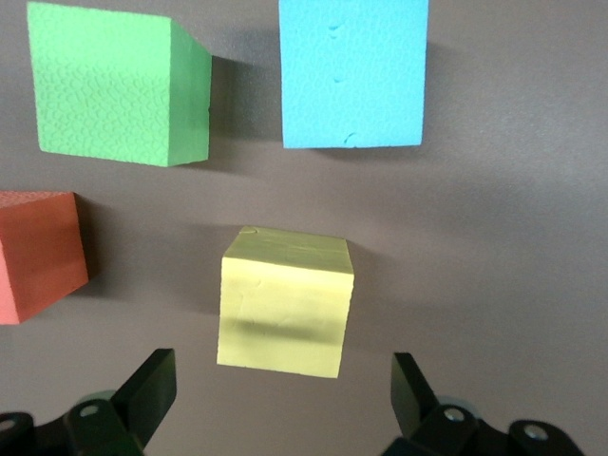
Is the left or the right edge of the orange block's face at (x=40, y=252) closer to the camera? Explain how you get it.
Normal (right, down, forward): x=1.00, y=0.01, z=-0.07
Result: Left
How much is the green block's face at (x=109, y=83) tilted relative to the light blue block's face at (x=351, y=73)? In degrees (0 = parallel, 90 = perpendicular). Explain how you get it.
Normal (right, down, forward): x=-0.06, y=0.24, z=-0.97
Other normal: x=-0.05, y=0.25, z=-0.97
Result: 1°
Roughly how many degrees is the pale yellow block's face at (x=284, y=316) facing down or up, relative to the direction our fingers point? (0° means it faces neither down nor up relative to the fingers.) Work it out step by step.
Normal (right, down, forward): x=-0.03, y=0.26, z=-0.97
Fingers: x=0.01, y=-0.08, z=1.00
Result: Down by 11°
